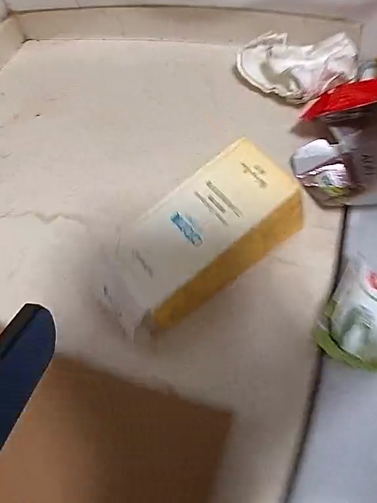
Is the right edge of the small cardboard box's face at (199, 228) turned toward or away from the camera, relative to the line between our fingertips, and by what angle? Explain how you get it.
Normal (right, down, forward): (-0.13, -0.35, -0.93)
Line between the fingertips: (1.00, 0.01, -0.06)
Result: toward by 4 degrees
